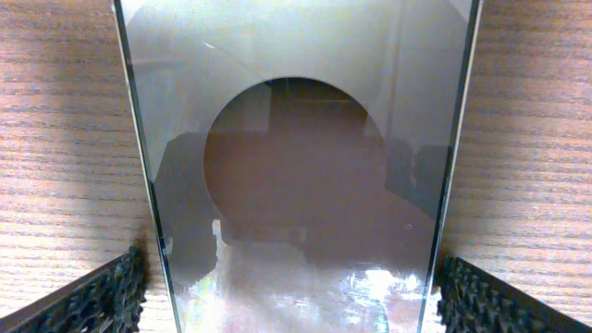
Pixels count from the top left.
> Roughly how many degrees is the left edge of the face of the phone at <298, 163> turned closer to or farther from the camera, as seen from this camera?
farther by 1°
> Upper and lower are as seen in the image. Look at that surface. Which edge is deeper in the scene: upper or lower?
lower
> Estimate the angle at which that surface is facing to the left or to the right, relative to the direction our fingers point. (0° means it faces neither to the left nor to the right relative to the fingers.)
left by 1°
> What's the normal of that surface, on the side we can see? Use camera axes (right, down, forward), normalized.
[-0.02, 0.31, -0.95]
